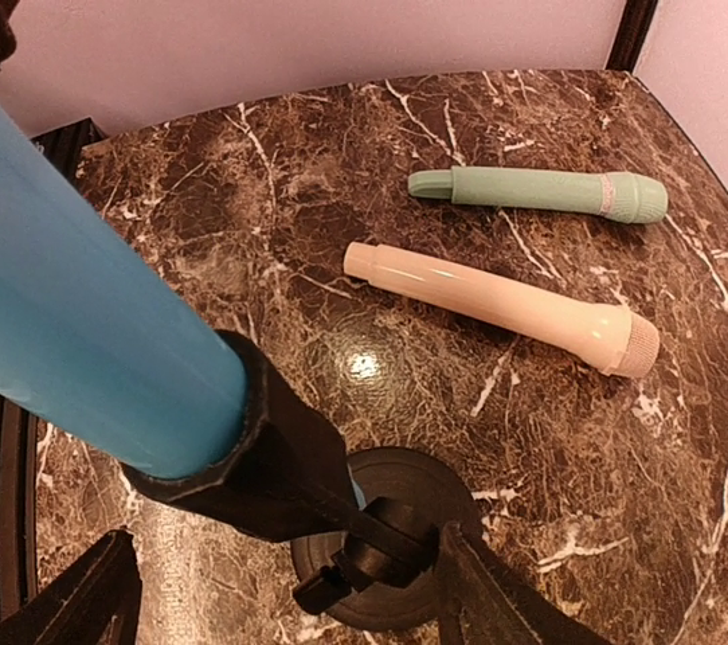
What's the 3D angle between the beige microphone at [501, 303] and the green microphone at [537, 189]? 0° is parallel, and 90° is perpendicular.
18 degrees
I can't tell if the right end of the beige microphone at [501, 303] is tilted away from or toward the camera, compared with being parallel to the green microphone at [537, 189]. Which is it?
toward
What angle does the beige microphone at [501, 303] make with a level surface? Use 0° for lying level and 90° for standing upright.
4 degrees
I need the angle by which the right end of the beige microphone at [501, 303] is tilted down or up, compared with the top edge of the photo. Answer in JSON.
{"direction": "down", "degrees": 19}
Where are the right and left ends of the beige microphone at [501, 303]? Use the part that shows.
[655, 359] and [345, 254]
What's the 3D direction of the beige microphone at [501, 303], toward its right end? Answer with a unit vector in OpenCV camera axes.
x=0.92, y=0.31, z=-0.23
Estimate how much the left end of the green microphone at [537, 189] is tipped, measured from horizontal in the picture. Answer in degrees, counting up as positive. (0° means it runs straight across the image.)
4
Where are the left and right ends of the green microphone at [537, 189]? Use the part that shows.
[408, 183] and [667, 203]
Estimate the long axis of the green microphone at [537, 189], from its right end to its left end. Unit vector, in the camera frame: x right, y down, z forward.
x=-0.99, y=-0.04, z=0.10
